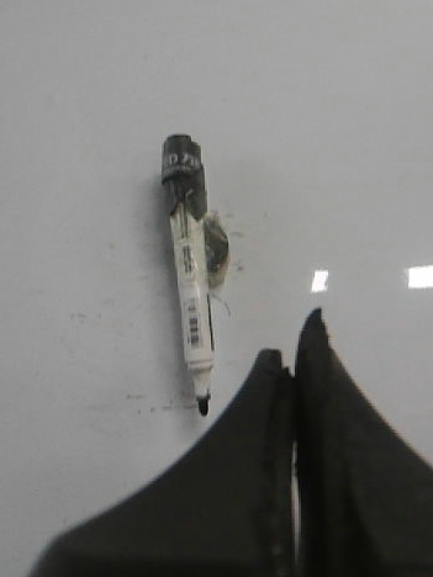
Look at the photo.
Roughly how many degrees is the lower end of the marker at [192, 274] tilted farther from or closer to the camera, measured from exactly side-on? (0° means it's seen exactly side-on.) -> 3° closer.
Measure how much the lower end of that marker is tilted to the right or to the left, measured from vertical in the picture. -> 4° right.
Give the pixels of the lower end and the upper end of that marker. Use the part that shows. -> [203, 415] and [182, 134]
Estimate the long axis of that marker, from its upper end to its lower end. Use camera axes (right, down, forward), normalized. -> [0.08, 1.00, -0.02]
